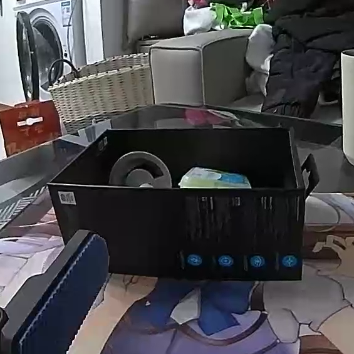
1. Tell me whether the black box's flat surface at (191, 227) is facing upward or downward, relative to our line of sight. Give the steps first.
Normal (right, down, forward): x=-0.22, y=0.43, z=-0.88
Result: Downward.
